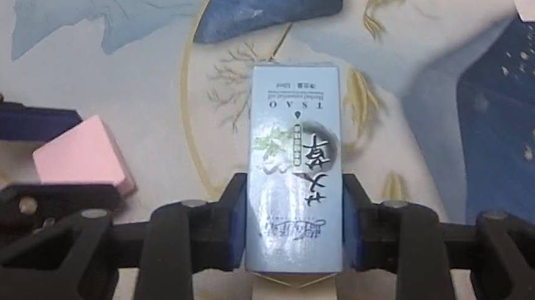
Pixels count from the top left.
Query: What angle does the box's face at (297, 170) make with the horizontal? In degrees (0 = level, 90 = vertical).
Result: 4°
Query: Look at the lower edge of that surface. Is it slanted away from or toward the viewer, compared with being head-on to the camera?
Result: Toward
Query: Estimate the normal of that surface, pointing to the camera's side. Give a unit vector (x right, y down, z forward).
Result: (-0.04, -0.27, -0.96)
